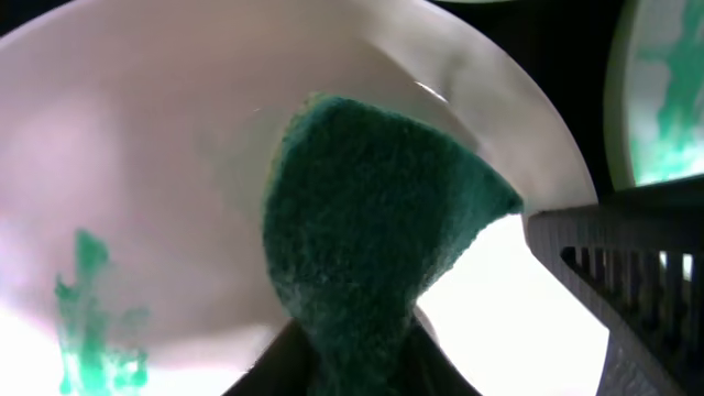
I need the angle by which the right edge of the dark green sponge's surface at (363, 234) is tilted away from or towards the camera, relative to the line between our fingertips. away by 8 degrees
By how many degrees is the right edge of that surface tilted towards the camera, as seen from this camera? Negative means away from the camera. -9
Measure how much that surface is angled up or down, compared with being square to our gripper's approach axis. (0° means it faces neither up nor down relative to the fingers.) up by 28 degrees
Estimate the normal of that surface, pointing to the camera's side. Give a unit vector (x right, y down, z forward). x=0.13, y=-0.03, z=-0.99
